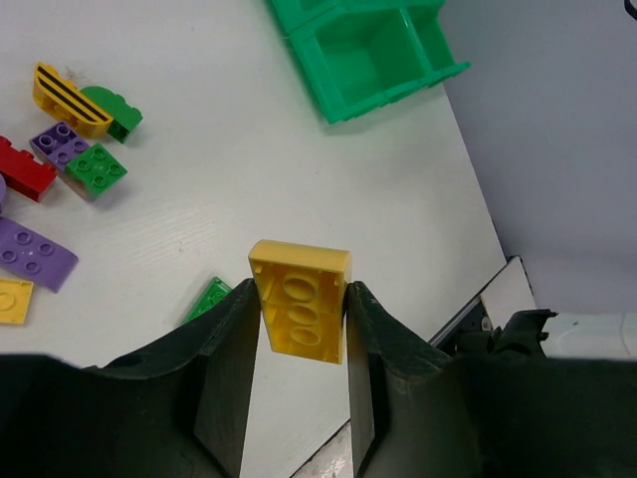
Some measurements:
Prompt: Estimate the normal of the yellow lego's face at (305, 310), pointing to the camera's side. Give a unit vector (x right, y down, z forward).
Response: (-0.19, 0.68, -0.71)

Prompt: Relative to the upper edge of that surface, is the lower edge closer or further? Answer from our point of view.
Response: further

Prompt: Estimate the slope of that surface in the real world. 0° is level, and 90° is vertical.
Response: 72 degrees

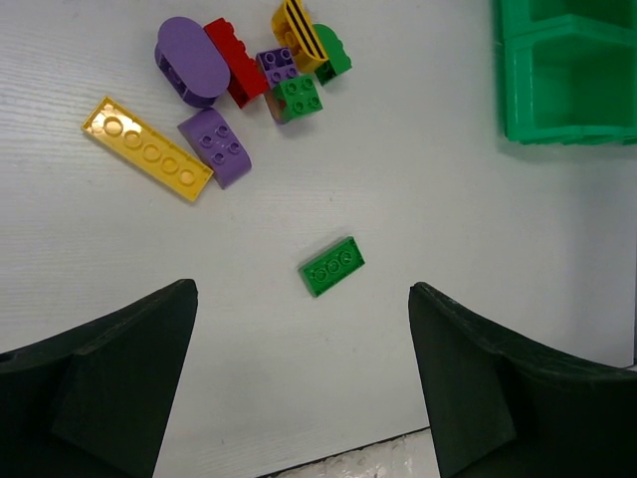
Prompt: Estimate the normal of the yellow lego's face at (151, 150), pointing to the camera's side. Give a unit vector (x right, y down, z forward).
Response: (0.45, 0.02, -0.89)

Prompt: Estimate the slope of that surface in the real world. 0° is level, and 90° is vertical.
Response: 0 degrees

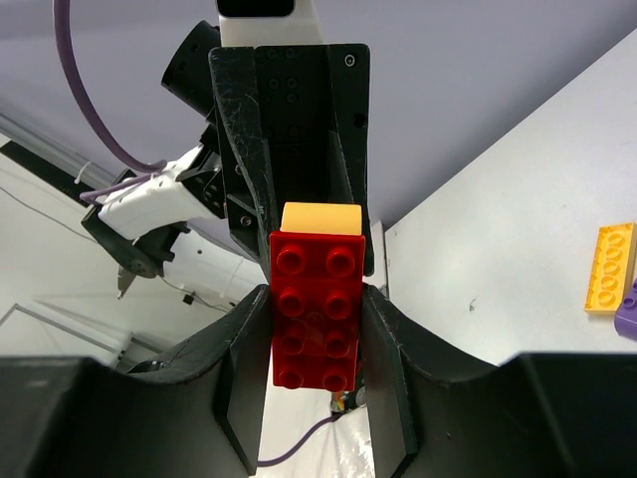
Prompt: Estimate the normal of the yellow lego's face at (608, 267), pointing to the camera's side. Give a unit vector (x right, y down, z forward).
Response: (-0.79, -0.52, -0.31)

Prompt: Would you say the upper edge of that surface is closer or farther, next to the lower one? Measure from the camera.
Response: farther

